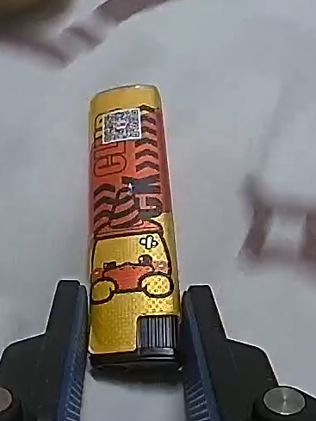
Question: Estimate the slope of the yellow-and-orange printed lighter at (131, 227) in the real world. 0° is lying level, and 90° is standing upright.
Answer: 1 degree

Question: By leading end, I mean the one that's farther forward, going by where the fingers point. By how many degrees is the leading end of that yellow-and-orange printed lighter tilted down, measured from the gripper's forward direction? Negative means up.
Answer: -40

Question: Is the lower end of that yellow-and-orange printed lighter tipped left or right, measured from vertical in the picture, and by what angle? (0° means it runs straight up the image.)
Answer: 1 degree right

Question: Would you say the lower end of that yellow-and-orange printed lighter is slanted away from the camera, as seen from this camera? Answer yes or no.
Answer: no

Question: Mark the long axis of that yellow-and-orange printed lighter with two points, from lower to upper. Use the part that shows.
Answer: (135, 369) and (128, 85)

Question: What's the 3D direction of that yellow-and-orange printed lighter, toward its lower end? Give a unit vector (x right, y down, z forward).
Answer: (0.05, 0.86, -0.51)

